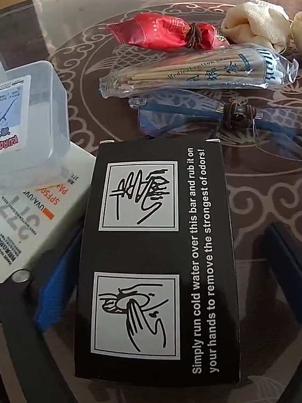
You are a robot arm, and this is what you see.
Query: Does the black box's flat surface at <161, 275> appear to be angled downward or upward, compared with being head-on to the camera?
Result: Upward.
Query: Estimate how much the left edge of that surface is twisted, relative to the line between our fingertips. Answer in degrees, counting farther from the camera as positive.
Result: 1
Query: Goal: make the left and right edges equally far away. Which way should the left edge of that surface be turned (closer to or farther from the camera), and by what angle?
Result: Turn it 4° closer to the camera.
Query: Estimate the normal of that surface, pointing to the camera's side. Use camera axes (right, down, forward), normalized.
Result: [-0.09, -0.44, -0.89]
